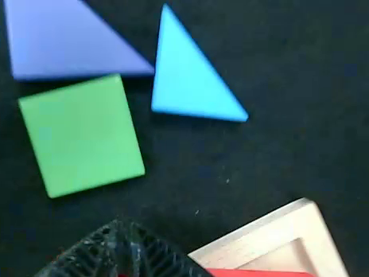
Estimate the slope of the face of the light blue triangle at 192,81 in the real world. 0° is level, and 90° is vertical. 7°
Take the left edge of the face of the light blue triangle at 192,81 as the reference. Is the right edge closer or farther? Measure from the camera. farther
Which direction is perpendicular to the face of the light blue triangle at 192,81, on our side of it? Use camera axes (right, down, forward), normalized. x=0.26, y=-0.04, z=-0.97
